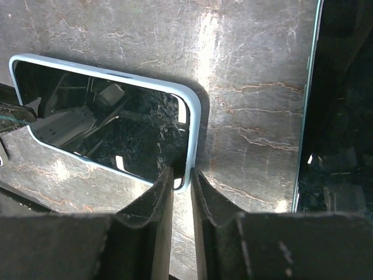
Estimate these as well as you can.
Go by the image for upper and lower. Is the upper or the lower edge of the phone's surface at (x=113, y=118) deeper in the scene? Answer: The lower edge.
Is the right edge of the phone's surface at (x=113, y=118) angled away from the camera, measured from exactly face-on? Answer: No.
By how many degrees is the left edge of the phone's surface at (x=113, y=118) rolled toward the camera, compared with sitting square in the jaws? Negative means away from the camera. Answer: -24
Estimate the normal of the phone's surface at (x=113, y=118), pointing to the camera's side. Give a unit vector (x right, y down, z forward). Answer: [-0.40, 0.42, -0.81]
